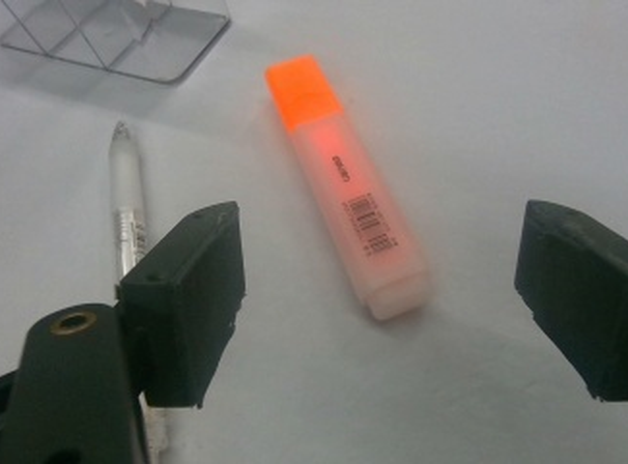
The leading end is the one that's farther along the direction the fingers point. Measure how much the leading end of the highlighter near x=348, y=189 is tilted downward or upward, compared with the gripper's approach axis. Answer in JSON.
{"direction": "up", "degrees": 41}

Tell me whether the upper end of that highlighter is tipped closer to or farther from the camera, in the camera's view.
farther

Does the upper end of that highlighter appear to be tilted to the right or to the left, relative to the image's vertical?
left

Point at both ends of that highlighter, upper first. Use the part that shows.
x=285, y=59 and x=407, y=312

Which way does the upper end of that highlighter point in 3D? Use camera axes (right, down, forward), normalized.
[-0.32, -0.80, 0.51]

